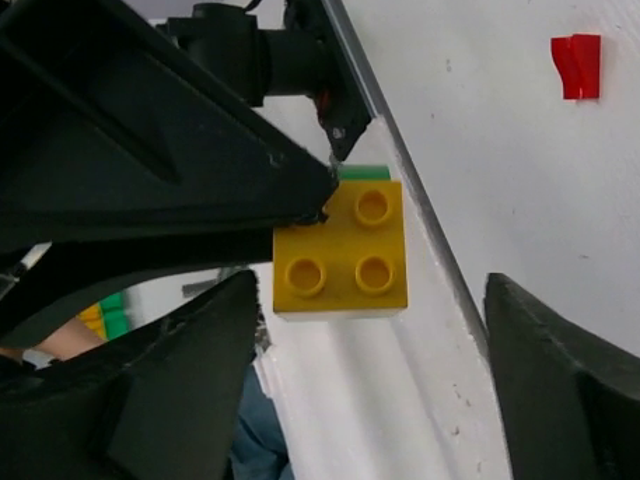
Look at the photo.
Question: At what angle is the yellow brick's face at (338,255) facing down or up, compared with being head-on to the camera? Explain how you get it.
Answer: Normal (right, down, forward): (-0.13, -0.13, -0.98)
Result: Up by 6 deg

